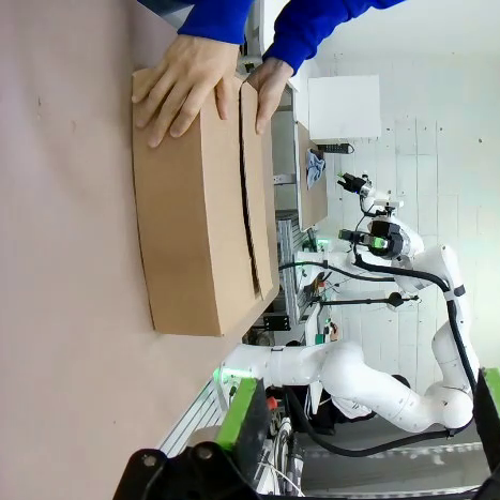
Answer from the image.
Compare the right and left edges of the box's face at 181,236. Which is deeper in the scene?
Left
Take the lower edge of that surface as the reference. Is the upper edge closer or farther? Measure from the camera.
Closer
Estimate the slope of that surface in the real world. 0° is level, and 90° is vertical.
90°
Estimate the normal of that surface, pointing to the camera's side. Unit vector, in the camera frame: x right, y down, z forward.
[-0.30, 0.21, -0.93]
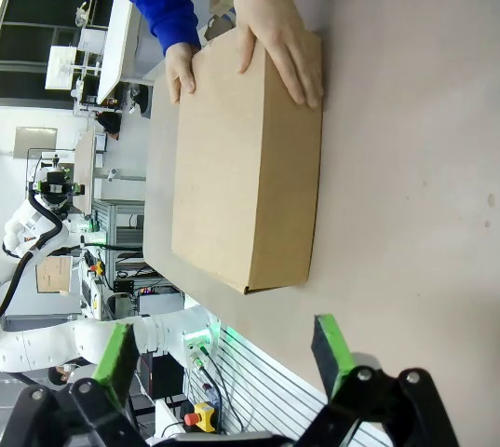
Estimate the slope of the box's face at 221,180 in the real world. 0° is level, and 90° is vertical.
1°
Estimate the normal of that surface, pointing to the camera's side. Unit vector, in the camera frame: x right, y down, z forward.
[-0.81, -0.02, -0.59]
